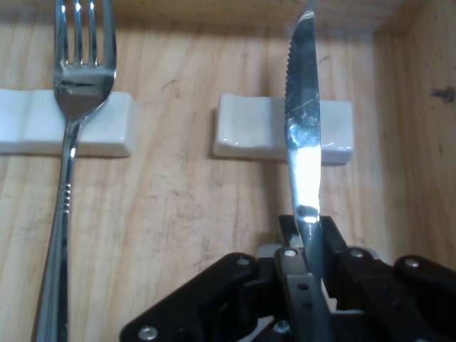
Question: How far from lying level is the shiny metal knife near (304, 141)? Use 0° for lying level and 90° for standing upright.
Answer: 4 degrees

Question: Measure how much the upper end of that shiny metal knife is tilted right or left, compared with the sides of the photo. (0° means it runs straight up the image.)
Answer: left by 2 degrees

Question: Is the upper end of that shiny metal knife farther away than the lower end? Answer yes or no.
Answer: yes

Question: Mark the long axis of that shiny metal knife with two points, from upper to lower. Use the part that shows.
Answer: (300, 1) and (309, 275)

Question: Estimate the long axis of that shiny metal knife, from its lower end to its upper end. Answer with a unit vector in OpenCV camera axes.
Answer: x=0.02, y=-0.95, z=0.30

